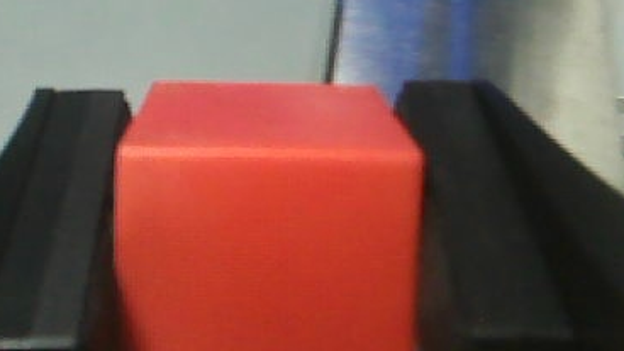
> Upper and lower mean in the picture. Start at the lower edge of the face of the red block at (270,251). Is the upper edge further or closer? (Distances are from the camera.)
Closer
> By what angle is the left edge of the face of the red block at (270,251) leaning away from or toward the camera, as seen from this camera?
6° toward the camera
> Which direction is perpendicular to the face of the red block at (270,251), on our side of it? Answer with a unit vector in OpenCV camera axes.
[0.14, 0.39, -0.91]
